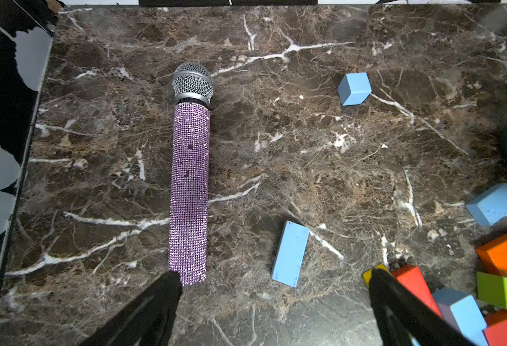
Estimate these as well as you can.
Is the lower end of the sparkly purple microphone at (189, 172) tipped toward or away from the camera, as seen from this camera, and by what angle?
15 degrees toward the camera
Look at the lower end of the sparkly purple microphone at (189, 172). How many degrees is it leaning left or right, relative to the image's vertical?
2 degrees left
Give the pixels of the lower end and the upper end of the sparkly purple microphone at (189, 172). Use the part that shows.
(186, 285) and (192, 62)
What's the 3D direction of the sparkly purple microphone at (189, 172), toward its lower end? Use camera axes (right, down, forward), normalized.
x=0.05, y=0.98, z=-0.21
